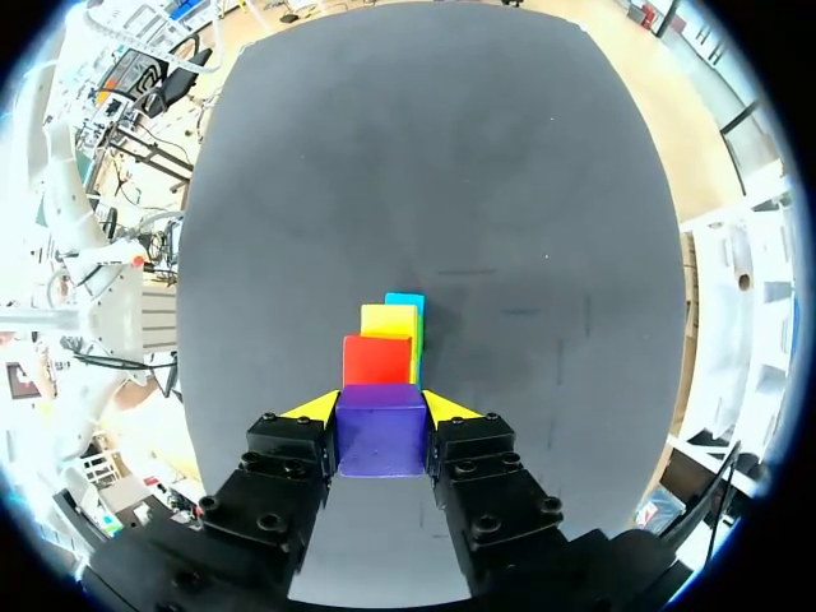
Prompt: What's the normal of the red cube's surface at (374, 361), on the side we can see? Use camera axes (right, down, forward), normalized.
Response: (-0.05, -0.02, -1.00)

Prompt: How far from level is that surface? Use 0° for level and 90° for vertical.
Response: 3 degrees

